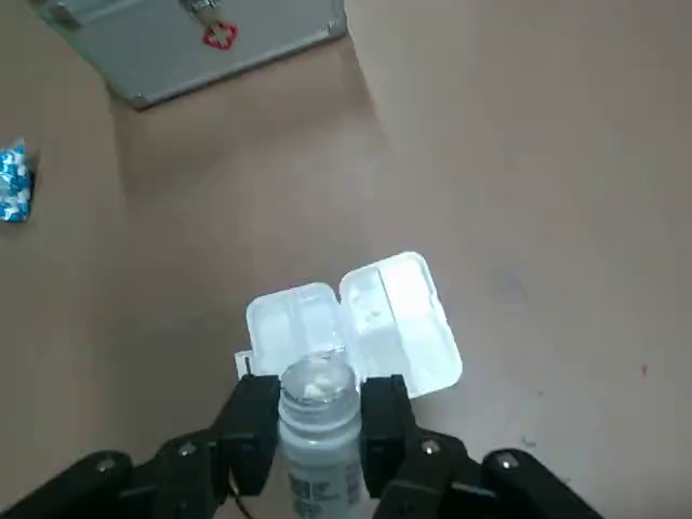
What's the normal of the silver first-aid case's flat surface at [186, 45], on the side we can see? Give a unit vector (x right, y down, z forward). x=0.29, y=0.91, z=-0.31
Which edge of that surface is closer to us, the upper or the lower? upper
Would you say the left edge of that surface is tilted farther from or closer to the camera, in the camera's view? closer
